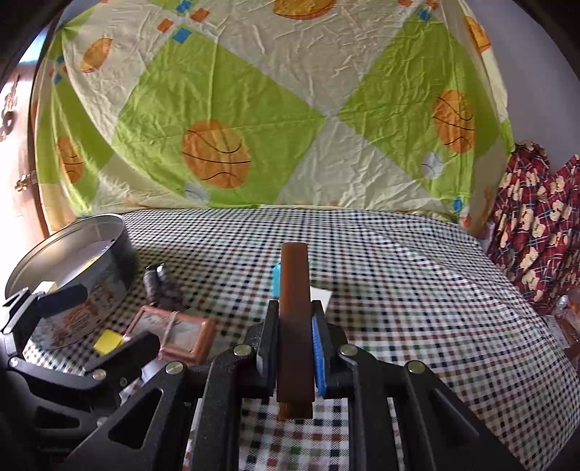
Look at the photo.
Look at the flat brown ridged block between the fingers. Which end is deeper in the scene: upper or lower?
upper
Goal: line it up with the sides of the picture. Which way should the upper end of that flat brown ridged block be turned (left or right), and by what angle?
turn it right by 1 degree
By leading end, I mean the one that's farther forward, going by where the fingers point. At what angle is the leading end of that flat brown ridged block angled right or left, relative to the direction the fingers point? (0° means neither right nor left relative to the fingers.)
left by 1 degree
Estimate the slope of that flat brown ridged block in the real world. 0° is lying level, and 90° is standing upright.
15 degrees
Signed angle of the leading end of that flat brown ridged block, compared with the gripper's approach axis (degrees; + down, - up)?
-30
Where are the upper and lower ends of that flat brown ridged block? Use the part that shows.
column 293, row 242 and column 295, row 419
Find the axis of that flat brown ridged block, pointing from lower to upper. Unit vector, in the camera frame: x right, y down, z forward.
(0.00, -0.66, 0.76)
